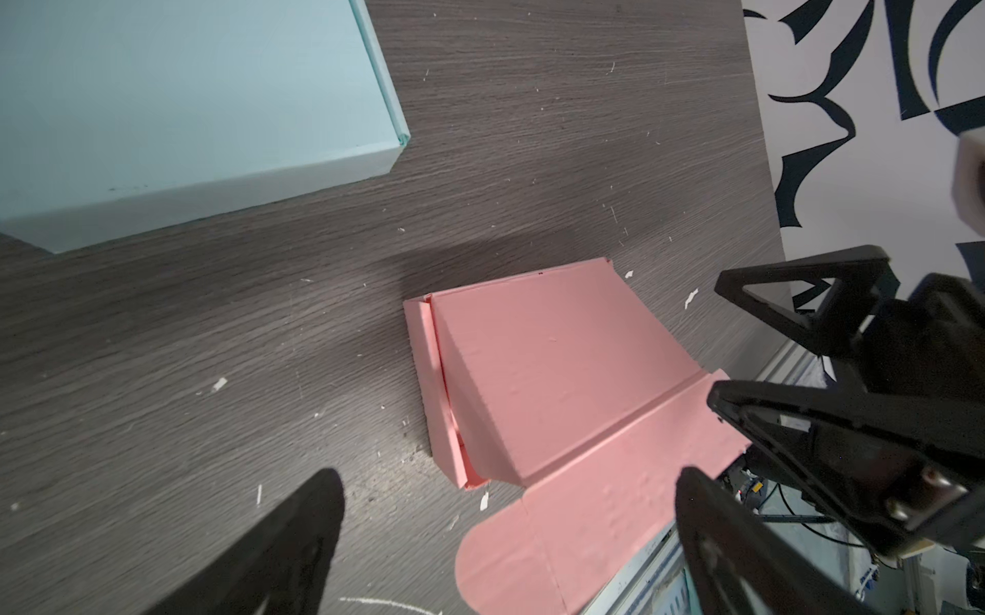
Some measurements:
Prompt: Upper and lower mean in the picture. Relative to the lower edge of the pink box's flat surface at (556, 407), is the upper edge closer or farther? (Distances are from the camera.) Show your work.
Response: Normal (right, down, forward): x=0.25, y=-0.63, z=-0.74
Result: Farther.

